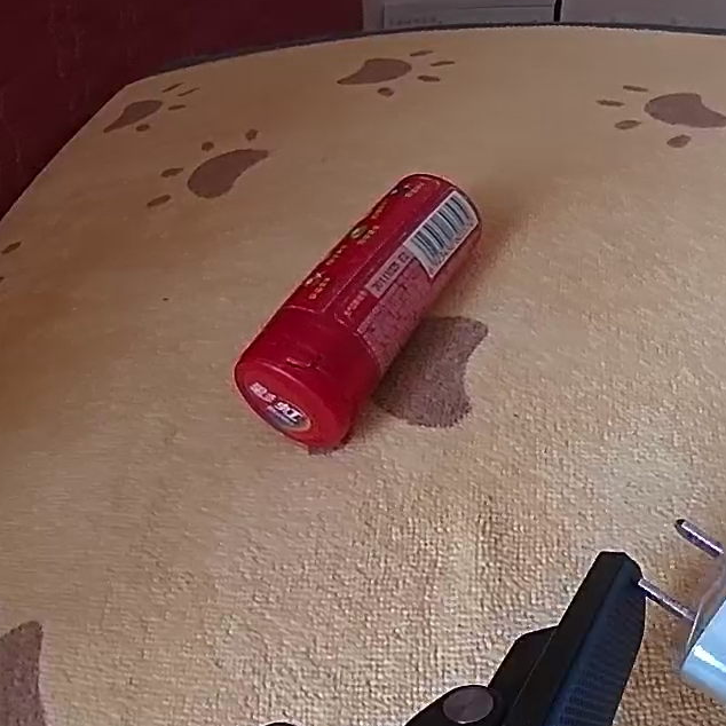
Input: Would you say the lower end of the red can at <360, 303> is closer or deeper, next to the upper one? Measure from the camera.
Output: closer
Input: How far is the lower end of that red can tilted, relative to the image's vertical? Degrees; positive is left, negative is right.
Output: 36
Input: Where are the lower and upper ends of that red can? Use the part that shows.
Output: <275, 431> and <455, 182>
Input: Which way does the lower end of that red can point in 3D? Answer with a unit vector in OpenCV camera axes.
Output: [-0.47, 0.69, -0.54]
